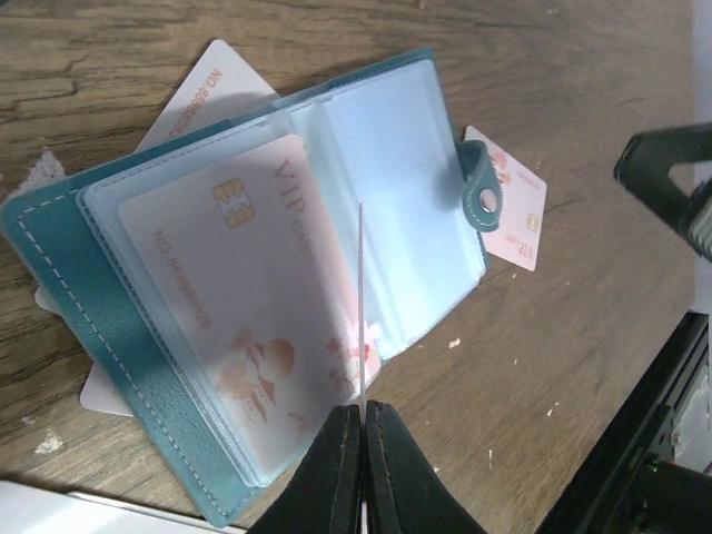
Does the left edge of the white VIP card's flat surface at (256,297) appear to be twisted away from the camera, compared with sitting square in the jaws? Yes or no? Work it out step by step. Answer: Normal (right, down, forward): [0.67, 0.07, -0.74]
Line between the fingertips: [1.00, -0.01, -0.02]
Result: no
